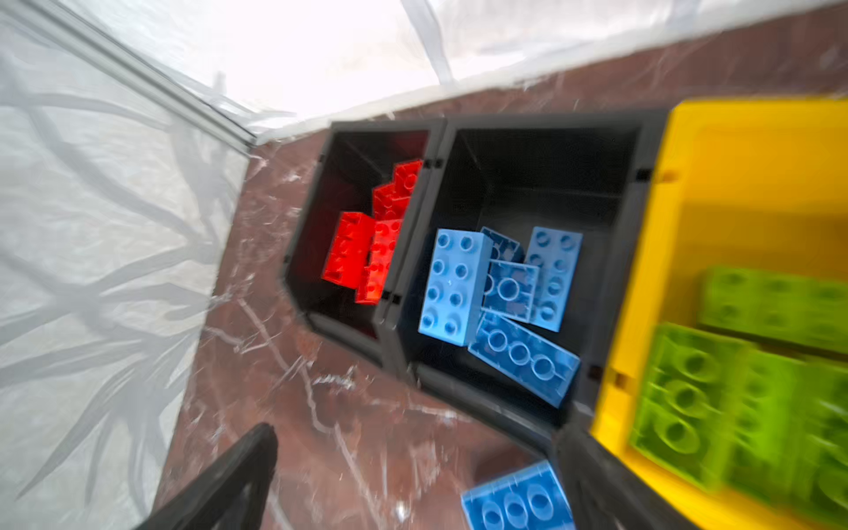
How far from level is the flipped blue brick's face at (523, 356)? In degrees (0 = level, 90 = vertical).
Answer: 5 deg
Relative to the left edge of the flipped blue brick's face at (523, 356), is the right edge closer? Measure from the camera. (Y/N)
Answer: Y
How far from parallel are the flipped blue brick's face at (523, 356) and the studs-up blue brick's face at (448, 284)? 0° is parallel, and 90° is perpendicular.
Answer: 3 deg
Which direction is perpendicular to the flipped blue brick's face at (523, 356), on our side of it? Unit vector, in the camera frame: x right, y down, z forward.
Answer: (-0.50, -0.18, -0.85)
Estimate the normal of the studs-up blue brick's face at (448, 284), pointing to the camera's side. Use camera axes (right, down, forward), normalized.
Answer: (-0.45, -0.18, -0.88)
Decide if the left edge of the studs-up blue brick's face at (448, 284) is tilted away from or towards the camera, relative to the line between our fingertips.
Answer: away from the camera
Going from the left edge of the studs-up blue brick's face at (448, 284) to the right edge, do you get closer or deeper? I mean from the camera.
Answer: closer
